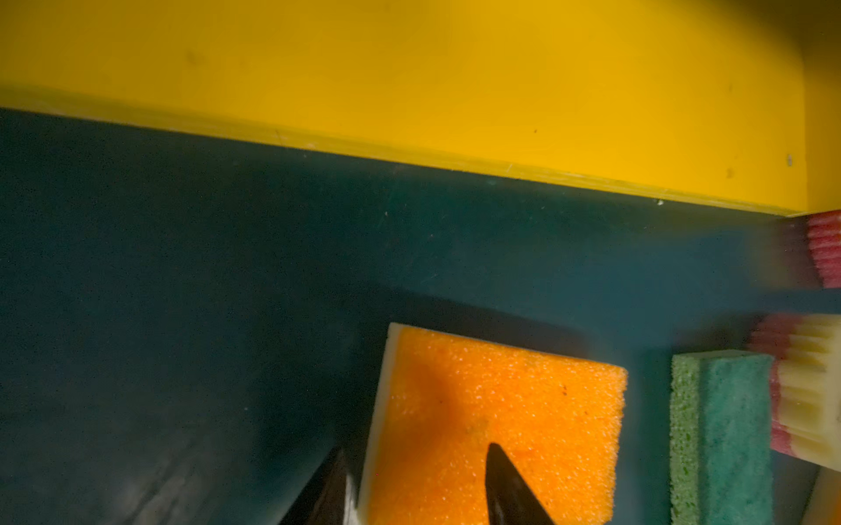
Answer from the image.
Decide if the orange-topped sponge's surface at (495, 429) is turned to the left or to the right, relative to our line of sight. to the right
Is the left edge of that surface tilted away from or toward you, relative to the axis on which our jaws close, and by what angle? toward me by 16 degrees
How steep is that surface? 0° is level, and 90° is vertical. 5 degrees
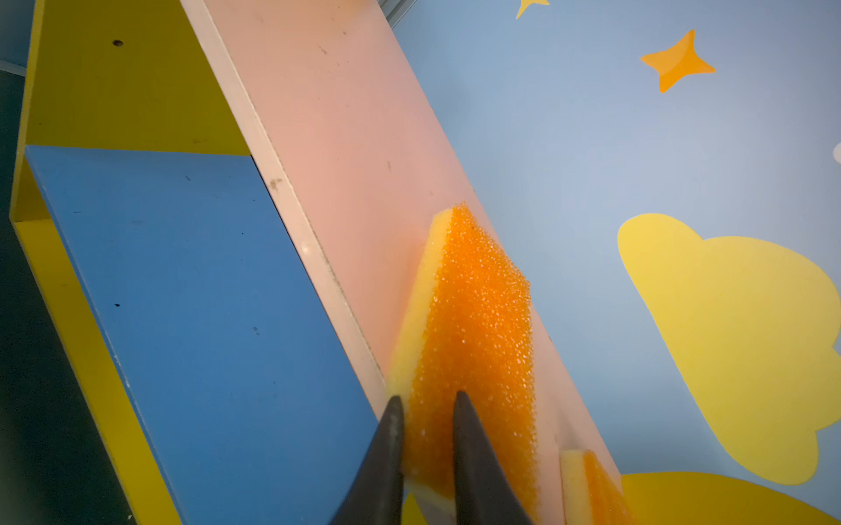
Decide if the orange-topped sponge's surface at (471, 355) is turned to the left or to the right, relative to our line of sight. to the right
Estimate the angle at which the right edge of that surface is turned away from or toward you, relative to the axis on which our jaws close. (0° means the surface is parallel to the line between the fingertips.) away from me by 44 degrees
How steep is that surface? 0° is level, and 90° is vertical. 4 degrees
